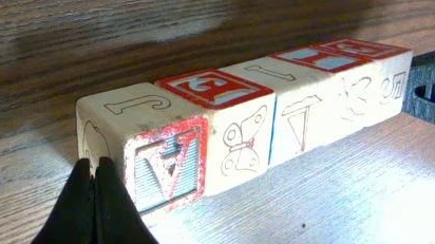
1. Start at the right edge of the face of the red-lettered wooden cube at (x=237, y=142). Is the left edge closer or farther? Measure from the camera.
closer
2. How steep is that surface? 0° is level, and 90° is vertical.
1°
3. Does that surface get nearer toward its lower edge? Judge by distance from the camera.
no
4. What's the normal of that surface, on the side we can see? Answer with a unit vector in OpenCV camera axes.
x=0.71, y=0.35, z=-0.61
